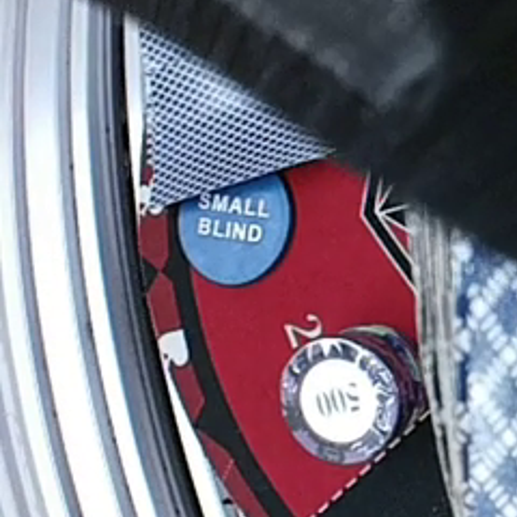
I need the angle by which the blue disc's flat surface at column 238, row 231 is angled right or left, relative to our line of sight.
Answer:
left by 25 deg
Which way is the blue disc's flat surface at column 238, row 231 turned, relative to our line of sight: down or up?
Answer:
up
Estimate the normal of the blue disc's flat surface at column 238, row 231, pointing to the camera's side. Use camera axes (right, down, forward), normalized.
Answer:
(-0.39, -0.09, -0.92)
